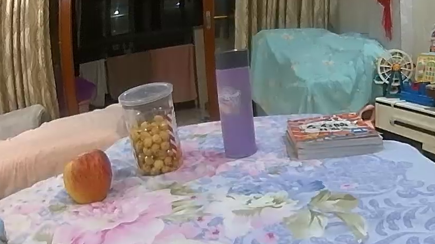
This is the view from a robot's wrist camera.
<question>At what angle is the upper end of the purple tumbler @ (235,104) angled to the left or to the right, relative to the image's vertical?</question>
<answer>5 deg to the left</answer>
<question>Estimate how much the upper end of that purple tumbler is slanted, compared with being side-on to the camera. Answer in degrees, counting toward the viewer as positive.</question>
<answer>7</answer>
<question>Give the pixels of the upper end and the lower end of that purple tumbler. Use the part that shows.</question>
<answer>(231,50) and (240,157)</answer>
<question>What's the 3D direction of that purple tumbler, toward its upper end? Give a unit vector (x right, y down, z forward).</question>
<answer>x=-0.12, y=-0.98, z=-0.17</answer>
